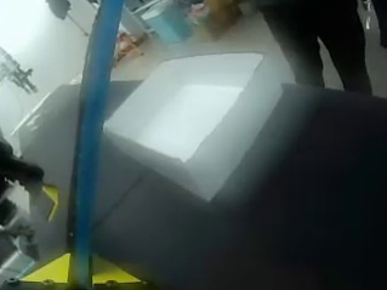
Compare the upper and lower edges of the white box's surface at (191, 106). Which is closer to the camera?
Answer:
lower
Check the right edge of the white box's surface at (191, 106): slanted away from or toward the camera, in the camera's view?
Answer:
toward
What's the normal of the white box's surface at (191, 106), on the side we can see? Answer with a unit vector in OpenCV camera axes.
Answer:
(-0.49, -0.63, -0.60)
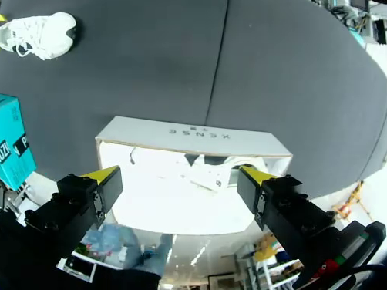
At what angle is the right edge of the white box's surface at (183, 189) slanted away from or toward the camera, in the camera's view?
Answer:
away by 1 deg
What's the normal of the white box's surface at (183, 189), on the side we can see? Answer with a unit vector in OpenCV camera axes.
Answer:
(0.07, 0.51, -0.86)
